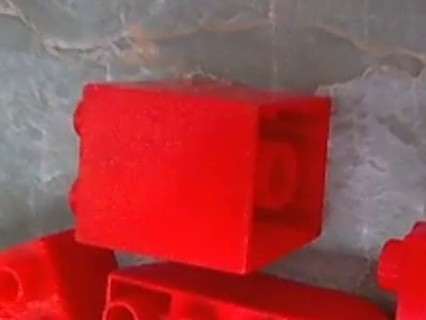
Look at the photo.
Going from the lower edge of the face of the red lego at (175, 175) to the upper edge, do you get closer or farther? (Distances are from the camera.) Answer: closer
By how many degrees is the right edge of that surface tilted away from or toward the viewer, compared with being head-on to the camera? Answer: 36° toward
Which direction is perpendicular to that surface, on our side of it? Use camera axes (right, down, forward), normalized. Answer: [-0.55, 0.10, -0.83]
